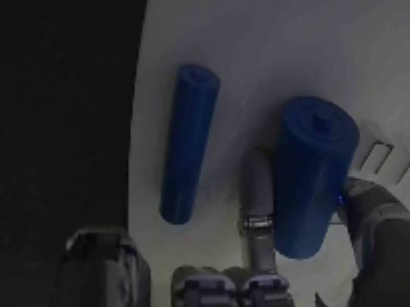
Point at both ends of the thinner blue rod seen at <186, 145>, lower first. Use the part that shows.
<173, 224> and <202, 65>
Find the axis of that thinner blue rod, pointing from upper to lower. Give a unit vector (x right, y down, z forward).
[-0.22, 0.81, 0.55]
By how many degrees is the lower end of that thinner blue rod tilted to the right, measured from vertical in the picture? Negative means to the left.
-10
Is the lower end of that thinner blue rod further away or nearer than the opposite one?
Further away
